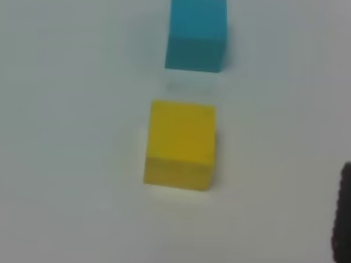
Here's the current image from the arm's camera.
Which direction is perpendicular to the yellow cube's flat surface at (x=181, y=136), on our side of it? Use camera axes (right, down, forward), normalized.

x=0.11, y=-0.47, z=-0.88

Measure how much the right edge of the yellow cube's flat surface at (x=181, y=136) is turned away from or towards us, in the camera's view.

8° away

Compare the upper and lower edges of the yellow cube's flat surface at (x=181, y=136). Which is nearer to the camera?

lower

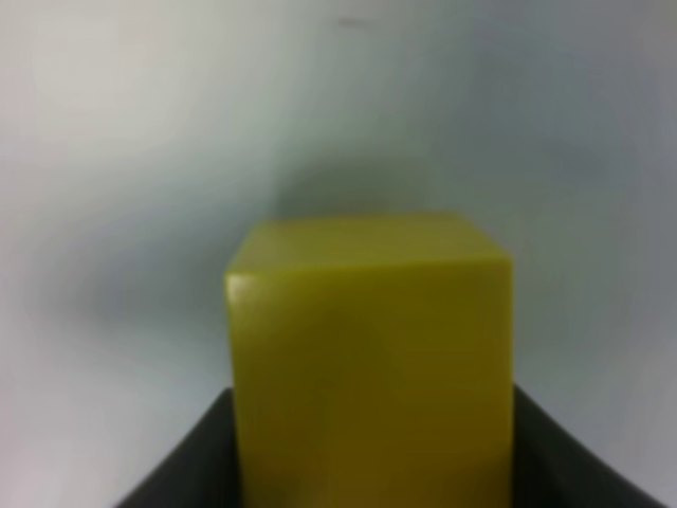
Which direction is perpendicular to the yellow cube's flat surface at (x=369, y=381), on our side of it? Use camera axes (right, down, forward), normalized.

x=0.03, y=0.28, z=-0.96

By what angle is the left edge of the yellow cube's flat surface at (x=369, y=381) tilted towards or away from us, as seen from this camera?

5° towards

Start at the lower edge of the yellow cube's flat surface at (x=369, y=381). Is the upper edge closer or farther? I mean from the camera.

closer

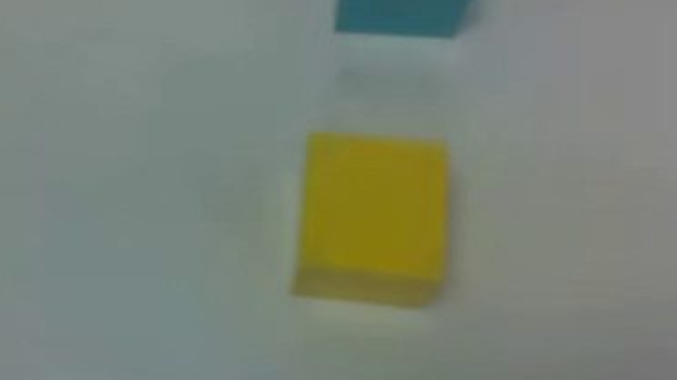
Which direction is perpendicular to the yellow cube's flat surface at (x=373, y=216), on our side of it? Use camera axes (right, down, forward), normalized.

x=0.12, y=-0.35, z=-0.93

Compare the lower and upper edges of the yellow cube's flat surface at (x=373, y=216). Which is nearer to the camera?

lower

